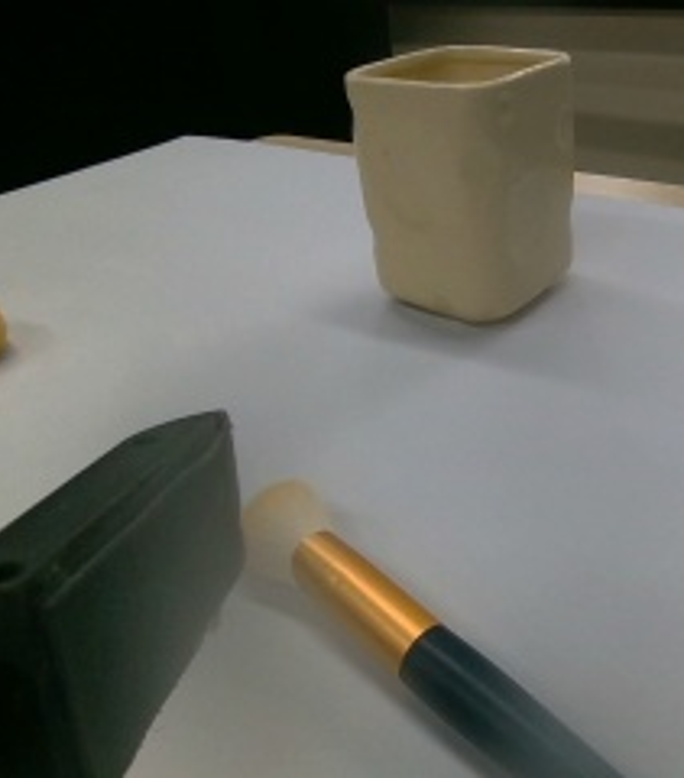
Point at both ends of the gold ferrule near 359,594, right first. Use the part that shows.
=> 417,644 and 301,544
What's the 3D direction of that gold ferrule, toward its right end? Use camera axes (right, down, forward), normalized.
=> (0.60, 0.39, -0.70)
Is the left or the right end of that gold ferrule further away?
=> left
